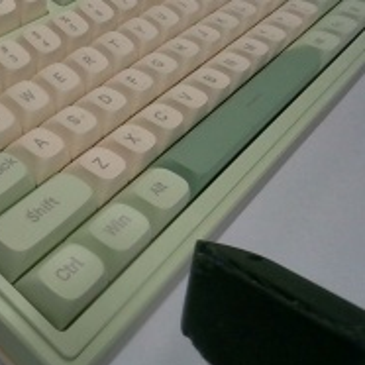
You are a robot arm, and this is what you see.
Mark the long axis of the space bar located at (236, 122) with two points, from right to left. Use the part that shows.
(315, 49) and (172, 180)
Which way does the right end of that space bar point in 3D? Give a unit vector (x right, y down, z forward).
[0.43, -0.45, 0.78]
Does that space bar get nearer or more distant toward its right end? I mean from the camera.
More distant
